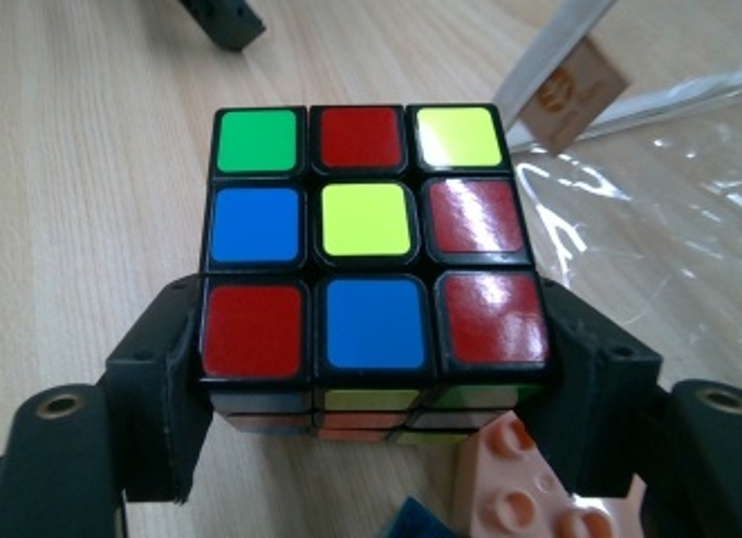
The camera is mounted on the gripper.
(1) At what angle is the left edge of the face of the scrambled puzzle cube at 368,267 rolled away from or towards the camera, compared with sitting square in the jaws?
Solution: 2° away
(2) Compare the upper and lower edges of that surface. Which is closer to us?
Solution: lower
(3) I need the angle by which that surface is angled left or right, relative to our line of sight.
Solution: 5° right
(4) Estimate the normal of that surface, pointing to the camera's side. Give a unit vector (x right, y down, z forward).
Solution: x=0.08, y=-0.45, z=-0.89
